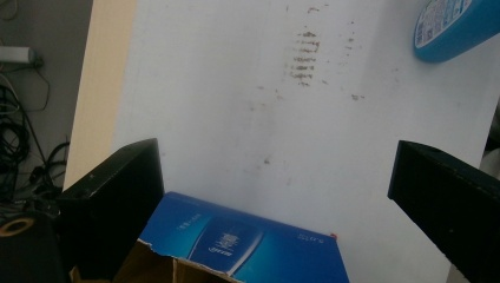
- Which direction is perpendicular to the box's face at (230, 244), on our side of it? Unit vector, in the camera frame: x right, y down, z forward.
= x=0.23, y=-0.97, z=-0.05
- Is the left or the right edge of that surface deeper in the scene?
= right
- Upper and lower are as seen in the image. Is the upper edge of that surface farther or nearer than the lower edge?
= farther
